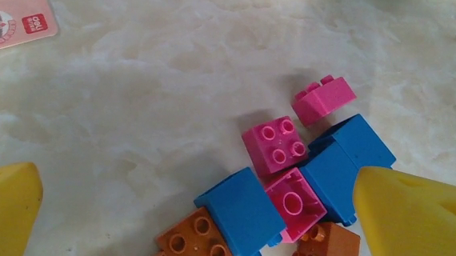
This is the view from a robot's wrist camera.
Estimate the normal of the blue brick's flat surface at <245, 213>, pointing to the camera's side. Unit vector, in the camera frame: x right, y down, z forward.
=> [0.31, -0.30, -0.90]
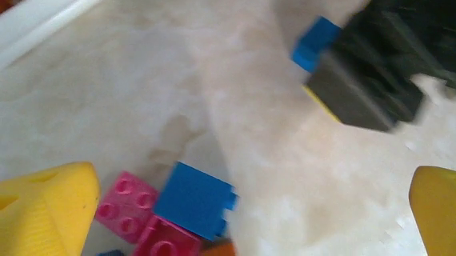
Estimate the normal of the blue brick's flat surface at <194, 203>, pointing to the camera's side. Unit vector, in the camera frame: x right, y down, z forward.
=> [-0.02, -0.26, -0.96]
